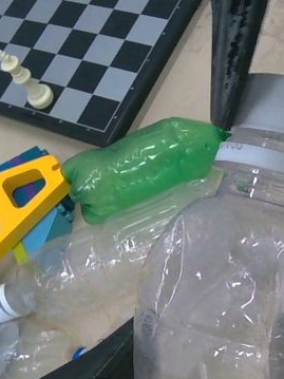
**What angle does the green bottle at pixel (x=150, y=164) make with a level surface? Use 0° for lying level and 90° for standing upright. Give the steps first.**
Ends: left (x=73, y=200); right (x=224, y=130)
Axis, right to left (right, down, forward): (-0.90, 0.44, -0.03)
Up: (-0.35, -0.44, -0.83)
Result: 8°

